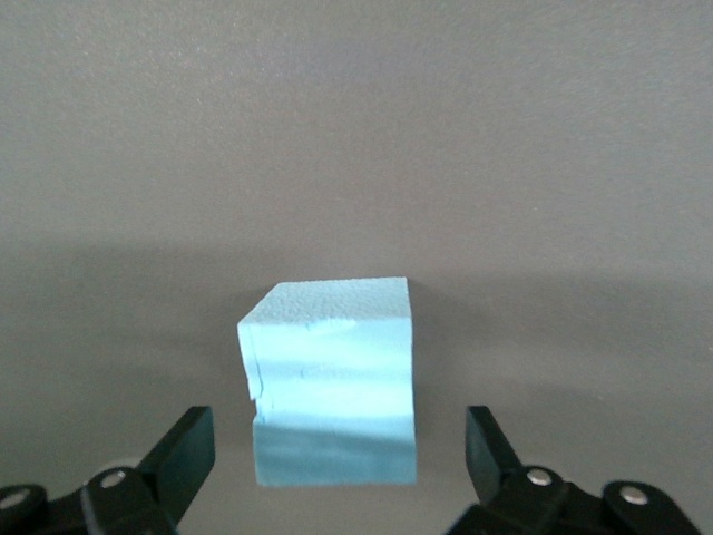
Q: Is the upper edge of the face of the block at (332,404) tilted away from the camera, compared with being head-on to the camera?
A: No.
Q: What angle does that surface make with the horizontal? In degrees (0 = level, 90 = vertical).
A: 3°.
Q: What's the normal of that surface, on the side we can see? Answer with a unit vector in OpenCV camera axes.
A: [-0.05, 0.17, -0.98]
